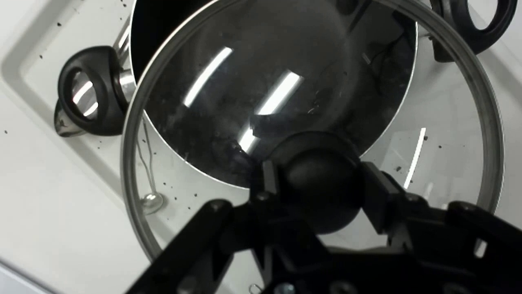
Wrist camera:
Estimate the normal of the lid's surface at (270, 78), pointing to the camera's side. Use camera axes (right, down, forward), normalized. x=0.01, y=0.23, z=-0.97
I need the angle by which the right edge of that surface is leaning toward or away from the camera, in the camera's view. 2° away
